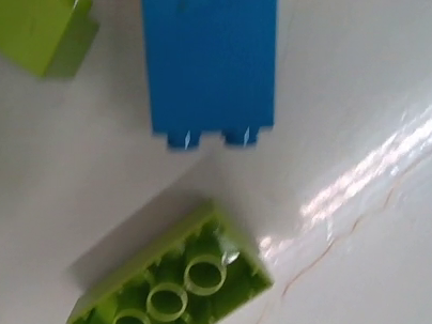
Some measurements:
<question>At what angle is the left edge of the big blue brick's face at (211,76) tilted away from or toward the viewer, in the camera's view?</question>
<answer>3° toward the viewer</answer>
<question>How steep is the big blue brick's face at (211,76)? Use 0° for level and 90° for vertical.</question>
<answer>1°</answer>
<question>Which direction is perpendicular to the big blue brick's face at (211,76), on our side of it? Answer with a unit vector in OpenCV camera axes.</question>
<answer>x=0.07, y=0.19, z=-0.98</answer>
